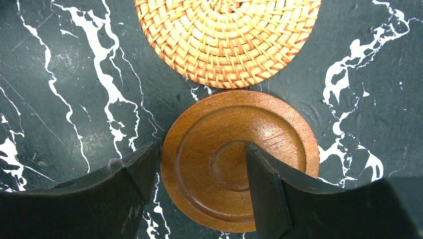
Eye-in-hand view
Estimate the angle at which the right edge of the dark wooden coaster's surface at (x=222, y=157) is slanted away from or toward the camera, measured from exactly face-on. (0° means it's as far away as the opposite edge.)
0 deg

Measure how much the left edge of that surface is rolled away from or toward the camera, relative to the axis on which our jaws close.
Away by 4 deg

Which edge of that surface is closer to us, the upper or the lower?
Upper

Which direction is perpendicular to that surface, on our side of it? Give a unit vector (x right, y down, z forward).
x=-0.05, y=0.29, z=-0.96

